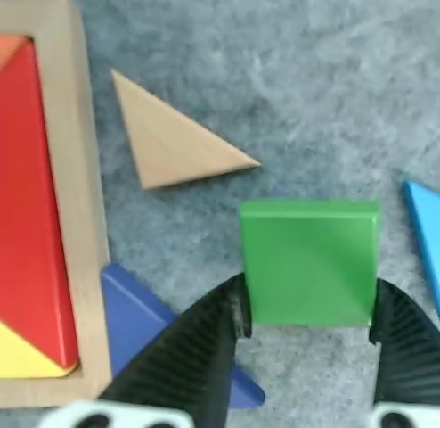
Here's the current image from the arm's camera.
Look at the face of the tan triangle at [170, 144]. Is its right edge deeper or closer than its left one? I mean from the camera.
closer
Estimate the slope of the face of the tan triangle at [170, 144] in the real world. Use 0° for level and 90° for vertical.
3 deg
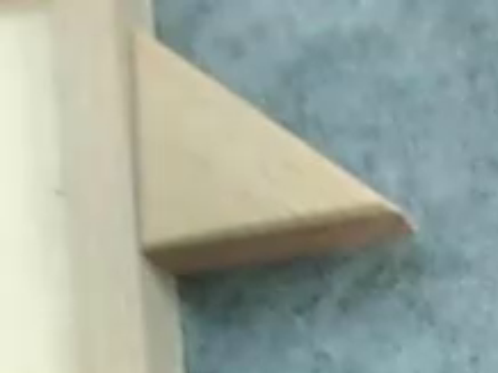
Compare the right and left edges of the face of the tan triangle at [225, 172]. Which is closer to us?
the right edge
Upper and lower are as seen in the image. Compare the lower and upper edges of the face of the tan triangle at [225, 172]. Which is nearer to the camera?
the lower edge
